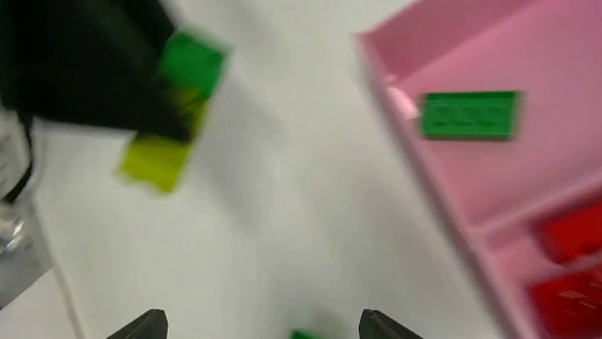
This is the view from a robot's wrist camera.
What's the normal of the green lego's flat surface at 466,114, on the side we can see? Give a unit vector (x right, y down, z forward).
(-0.36, -0.34, -0.87)
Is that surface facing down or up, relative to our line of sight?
up
